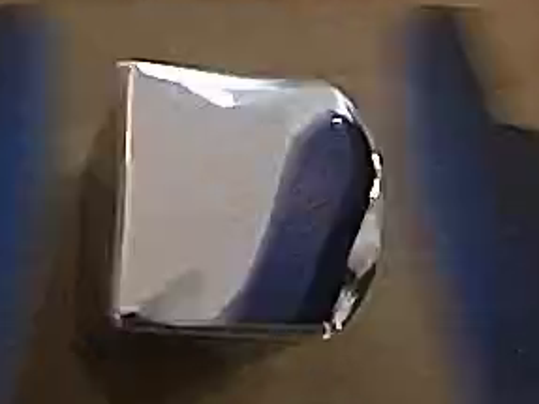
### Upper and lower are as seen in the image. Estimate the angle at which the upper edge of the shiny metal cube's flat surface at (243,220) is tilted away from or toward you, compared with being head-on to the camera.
1 deg away from me

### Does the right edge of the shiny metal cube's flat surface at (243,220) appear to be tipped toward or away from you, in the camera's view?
away from me

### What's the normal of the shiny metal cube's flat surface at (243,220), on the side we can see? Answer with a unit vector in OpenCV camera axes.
x=0.19, y=-0.04, z=-0.98

